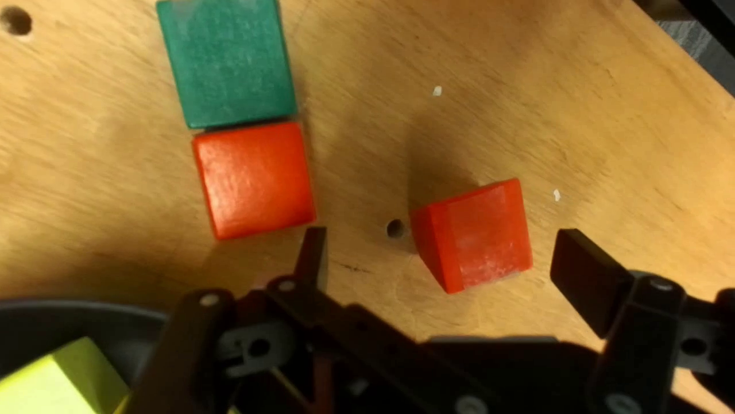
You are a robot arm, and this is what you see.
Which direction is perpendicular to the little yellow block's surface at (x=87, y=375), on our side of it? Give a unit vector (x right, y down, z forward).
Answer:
(0.85, -0.48, 0.20)
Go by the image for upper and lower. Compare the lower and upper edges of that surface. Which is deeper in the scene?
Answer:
upper
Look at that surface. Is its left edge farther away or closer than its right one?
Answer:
closer
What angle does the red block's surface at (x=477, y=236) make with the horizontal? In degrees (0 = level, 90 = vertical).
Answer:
5 deg
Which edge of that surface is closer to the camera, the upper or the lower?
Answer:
upper
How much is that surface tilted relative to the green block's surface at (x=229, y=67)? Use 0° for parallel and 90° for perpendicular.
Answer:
5 deg
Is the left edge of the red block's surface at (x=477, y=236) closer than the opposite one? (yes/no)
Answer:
yes
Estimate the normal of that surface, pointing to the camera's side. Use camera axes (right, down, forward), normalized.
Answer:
(0.18, 0.20, -0.96)
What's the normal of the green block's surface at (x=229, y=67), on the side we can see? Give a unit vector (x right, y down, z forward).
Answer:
(0.26, 0.18, -0.95)
